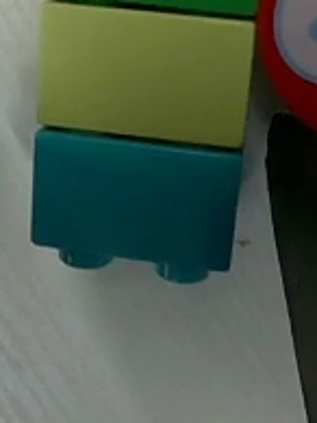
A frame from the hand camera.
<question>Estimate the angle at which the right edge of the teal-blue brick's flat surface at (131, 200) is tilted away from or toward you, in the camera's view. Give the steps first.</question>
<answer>Normal (right, down, forward): x=-0.16, y=0.38, z=-0.91
Result: Toward me by 12 deg</answer>
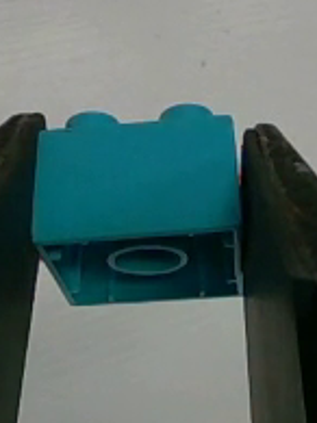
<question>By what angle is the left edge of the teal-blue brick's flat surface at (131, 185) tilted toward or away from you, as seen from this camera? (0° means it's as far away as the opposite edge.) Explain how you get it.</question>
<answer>Normal (right, down, forward): x=-0.07, y=-0.34, z=-0.94
Result: Away from me by 6 deg</answer>
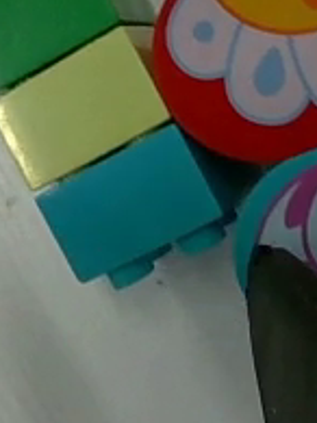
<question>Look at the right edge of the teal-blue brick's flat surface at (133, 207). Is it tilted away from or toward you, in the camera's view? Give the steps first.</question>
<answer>Normal (right, down, forward): x=-0.24, y=0.20, z=-0.95
Result: Toward me</answer>
